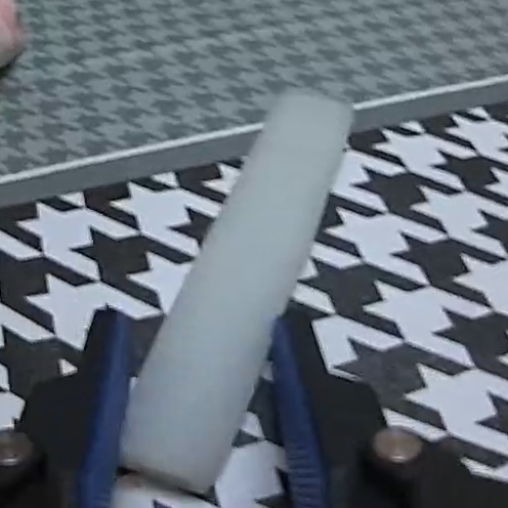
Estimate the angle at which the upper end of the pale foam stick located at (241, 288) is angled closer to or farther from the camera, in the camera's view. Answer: 32° farther.
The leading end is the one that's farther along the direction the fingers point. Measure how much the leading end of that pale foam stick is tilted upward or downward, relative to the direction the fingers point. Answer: 35° up.
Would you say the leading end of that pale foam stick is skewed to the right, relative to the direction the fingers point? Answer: Yes.
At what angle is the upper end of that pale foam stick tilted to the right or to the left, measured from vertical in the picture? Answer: 24° right.
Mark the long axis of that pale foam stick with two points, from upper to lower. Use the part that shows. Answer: (324, 95) and (151, 477)
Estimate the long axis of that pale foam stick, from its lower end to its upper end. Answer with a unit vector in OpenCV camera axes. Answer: (0.35, -0.77, 0.53)
